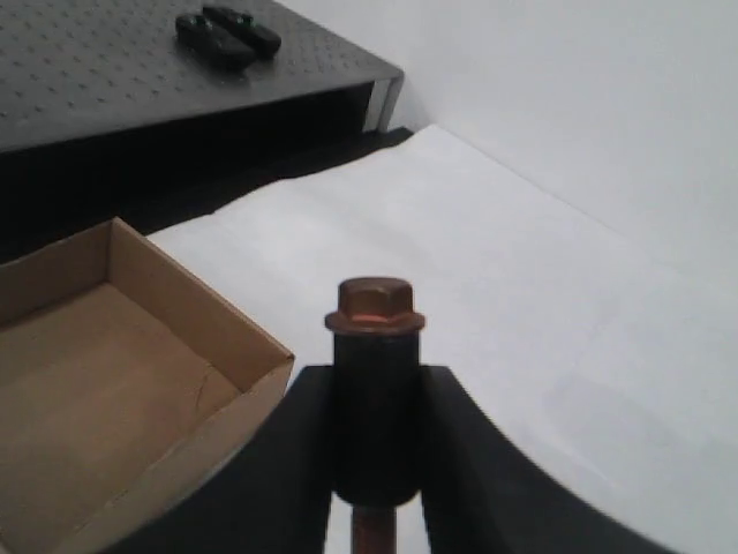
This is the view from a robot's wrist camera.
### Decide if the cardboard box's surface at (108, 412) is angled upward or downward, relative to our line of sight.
up

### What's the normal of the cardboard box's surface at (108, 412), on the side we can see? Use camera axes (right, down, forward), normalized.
(0.30, -0.74, -0.60)

